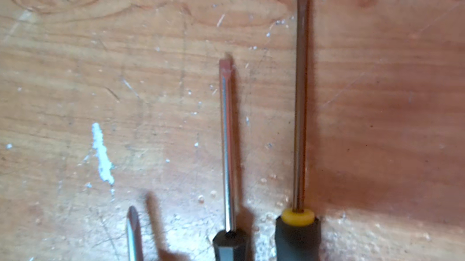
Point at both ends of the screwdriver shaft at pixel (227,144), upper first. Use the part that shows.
(224,58) and (230,232)
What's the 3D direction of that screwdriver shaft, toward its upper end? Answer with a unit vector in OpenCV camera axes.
[-0.04, -1.00, -0.07]
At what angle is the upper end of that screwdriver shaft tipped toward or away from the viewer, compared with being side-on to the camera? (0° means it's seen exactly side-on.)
7 degrees toward
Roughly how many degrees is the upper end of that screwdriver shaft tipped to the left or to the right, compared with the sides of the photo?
2 degrees left
